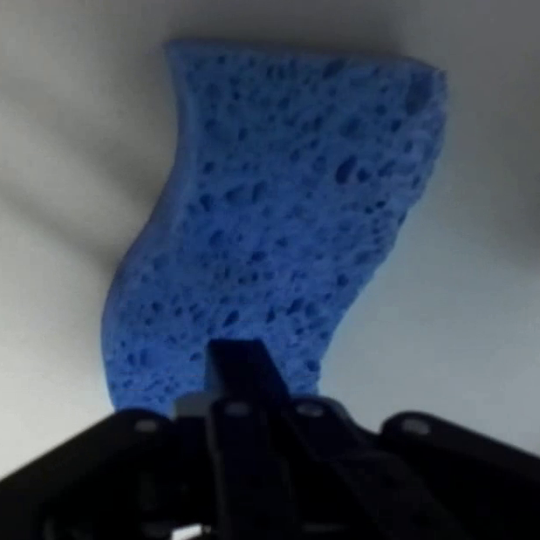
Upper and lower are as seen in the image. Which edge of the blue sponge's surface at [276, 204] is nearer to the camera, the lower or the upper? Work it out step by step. Normal (right, down, forward): x=0.31, y=0.43, z=-0.85
Result: Upper
